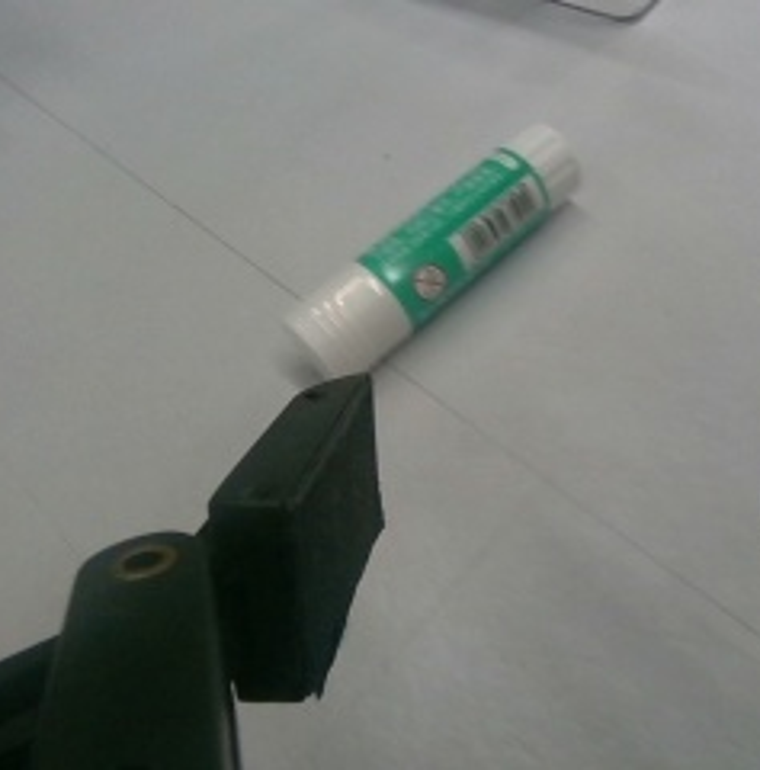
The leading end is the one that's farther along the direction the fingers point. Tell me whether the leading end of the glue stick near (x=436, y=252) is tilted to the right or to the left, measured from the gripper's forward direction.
To the right.
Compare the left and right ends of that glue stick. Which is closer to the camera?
The left end.
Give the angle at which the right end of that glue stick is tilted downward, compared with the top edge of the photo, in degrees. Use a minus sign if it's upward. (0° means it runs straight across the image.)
-38
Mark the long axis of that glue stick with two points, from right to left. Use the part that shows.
(x=569, y=147) and (x=306, y=356)
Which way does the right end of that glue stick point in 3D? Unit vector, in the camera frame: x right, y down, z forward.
[0.75, -0.64, 0.13]
